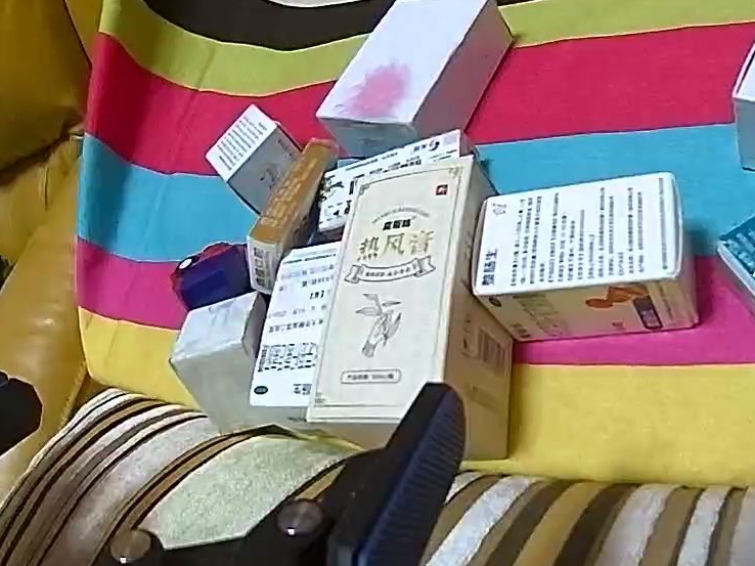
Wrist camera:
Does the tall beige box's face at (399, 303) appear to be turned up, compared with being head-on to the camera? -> yes
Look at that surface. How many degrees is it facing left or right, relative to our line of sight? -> 33° left
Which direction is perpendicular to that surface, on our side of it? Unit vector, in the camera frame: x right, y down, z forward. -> x=-0.51, y=-0.45, z=-0.73
